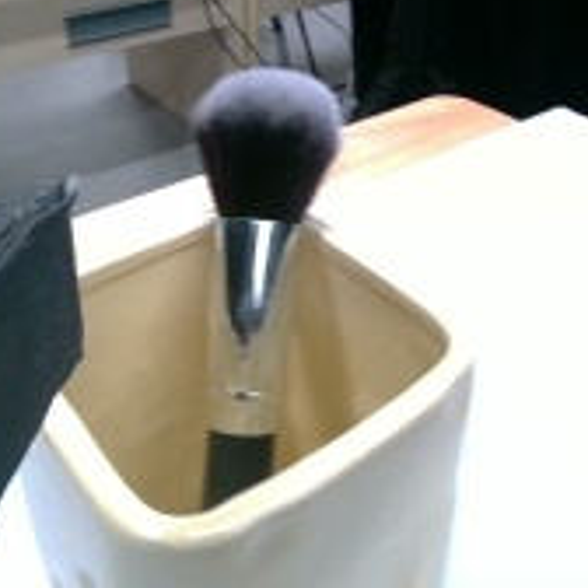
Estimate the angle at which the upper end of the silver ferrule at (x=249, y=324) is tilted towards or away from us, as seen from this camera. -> 18° towards
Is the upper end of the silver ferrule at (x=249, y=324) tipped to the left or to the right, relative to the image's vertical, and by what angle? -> 3° right
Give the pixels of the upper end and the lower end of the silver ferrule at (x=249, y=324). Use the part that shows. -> (x=255, y=220) and (x=243, y=432)
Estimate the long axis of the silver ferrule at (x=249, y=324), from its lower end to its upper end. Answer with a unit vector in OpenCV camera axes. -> x=0.06, y=-0.96, z=-0.27
